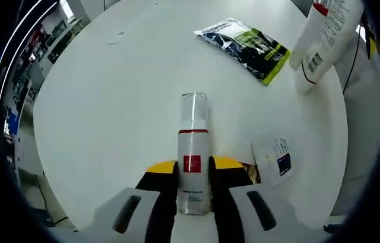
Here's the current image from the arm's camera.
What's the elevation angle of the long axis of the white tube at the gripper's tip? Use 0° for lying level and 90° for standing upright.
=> 1 degree.
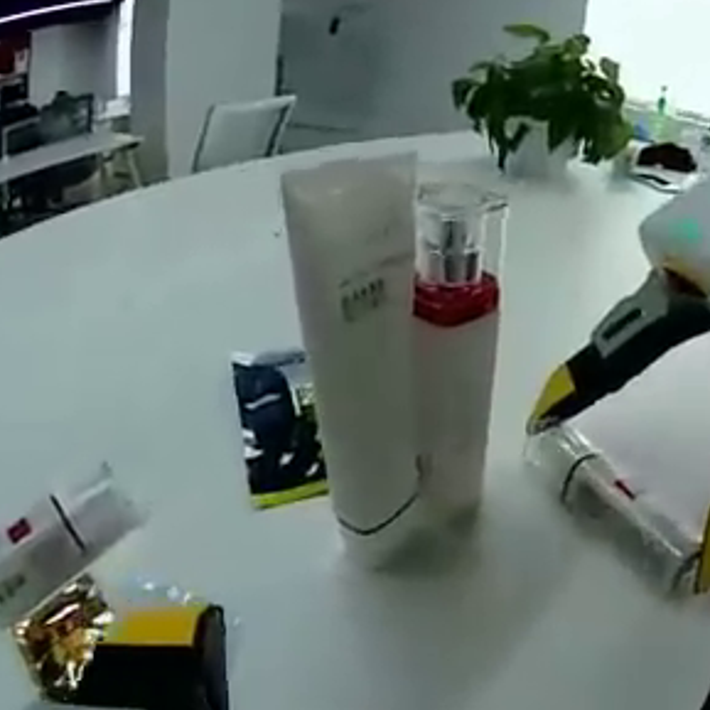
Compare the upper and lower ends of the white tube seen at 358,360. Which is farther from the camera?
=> The lower end.
